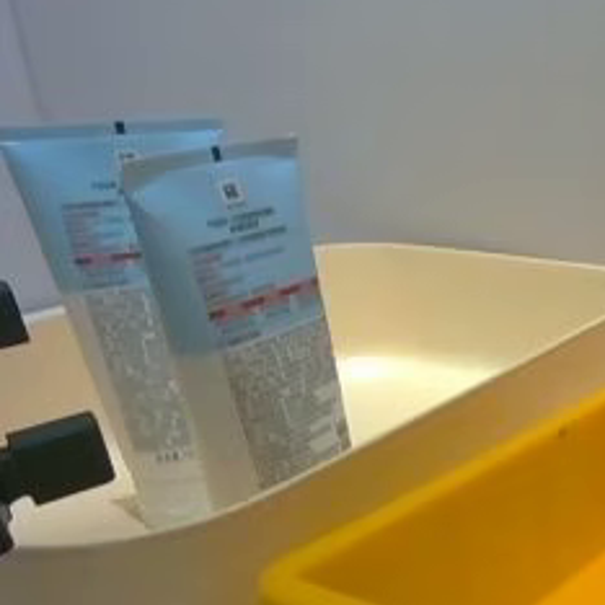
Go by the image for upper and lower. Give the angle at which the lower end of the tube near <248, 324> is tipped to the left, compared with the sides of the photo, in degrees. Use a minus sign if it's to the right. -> -11
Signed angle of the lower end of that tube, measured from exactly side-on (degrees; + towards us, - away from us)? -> -5
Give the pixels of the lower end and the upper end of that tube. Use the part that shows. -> <282, 496> and <213, 142>
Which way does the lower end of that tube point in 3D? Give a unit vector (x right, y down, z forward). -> [0.14, 0.99, 0.07]
